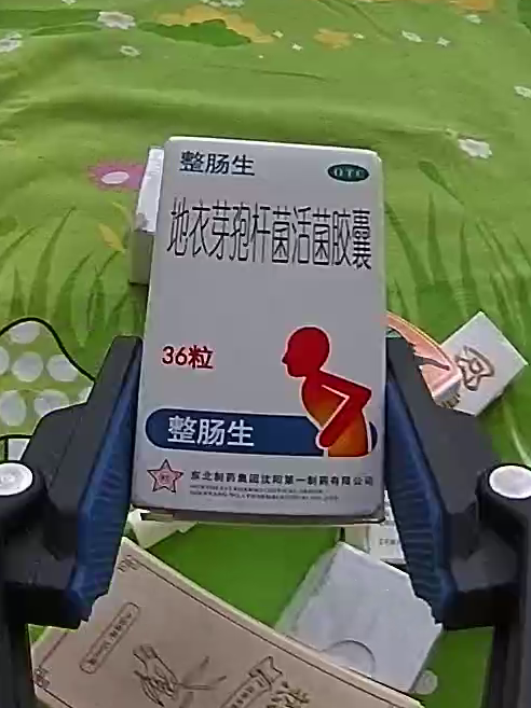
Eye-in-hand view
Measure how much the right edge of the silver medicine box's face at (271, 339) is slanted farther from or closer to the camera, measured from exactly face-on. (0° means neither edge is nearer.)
4° farther from the camera
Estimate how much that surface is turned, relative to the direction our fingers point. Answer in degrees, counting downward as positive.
-38
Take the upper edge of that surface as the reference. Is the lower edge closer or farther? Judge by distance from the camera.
closer
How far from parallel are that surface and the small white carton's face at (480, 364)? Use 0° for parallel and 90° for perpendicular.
18°
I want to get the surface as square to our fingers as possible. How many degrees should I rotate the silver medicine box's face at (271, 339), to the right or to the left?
turn it 2° to the left
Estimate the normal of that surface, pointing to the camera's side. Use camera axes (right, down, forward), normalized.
(0.06, -0.13, -0.99)
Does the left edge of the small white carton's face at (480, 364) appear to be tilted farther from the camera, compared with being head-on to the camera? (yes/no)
no
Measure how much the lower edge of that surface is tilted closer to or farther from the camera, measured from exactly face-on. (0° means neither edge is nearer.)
27° closer to the camera
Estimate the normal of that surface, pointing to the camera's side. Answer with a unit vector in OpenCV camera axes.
(0.19, -0.41, -0.89)
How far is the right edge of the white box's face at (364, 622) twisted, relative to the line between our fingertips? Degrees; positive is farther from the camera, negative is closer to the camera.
7
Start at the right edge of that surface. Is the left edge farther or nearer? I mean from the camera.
nearer
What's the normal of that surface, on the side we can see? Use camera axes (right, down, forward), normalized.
(0.14, -0.43, -0.89)
